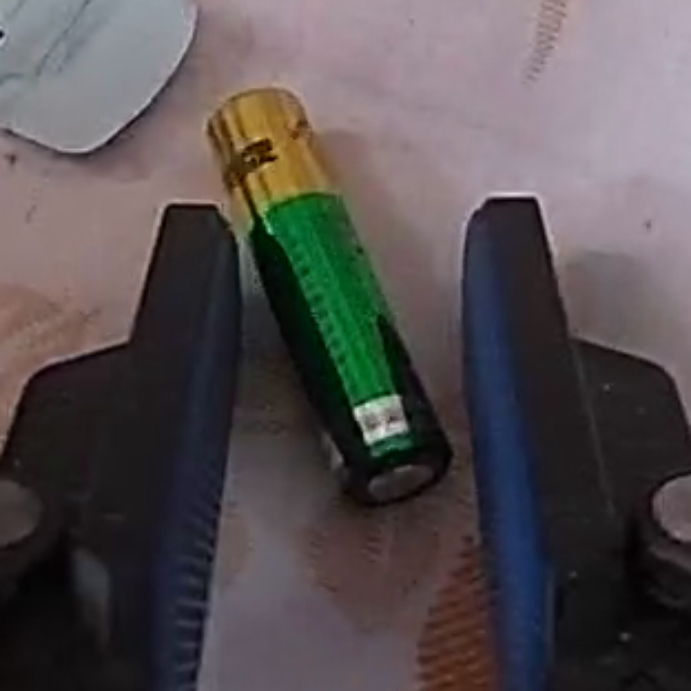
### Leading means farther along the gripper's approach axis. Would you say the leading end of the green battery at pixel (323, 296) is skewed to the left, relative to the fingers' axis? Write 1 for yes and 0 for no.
1

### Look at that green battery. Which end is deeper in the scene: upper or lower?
upper

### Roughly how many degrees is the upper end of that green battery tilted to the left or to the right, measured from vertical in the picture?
left by 23°

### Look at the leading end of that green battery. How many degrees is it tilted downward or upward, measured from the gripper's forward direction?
up by 30°

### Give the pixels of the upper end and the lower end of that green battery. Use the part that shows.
(239, 92) and (411, 497)

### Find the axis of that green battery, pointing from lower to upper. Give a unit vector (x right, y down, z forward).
(-0.35, -0.84, 0.42)

